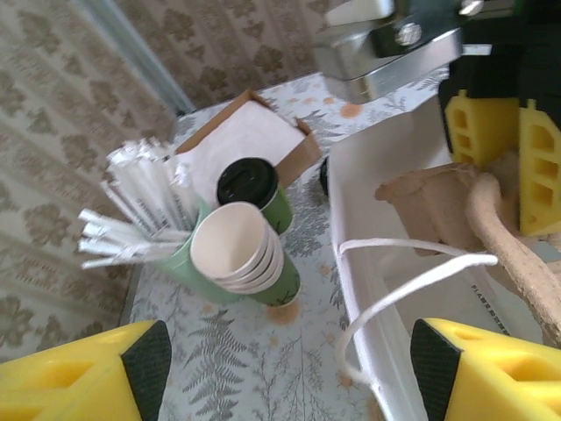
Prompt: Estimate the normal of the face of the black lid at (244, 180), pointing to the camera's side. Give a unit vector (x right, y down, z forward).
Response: x=-0.33, y=-0.49, z=-0.81

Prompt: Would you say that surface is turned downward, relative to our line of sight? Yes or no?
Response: No.

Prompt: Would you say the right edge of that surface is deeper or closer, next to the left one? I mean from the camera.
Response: Closer.

